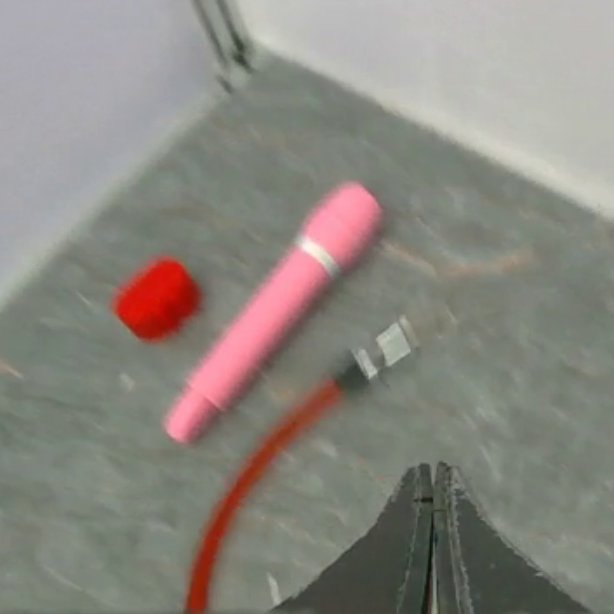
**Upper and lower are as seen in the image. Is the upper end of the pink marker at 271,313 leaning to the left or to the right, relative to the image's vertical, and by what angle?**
39° to the right

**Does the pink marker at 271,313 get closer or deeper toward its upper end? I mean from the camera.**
Deeper

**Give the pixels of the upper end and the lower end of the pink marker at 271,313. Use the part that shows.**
368,191 and 172,437

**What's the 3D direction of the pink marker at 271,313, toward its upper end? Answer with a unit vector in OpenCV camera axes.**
(0.60, -0.77, 0.22)

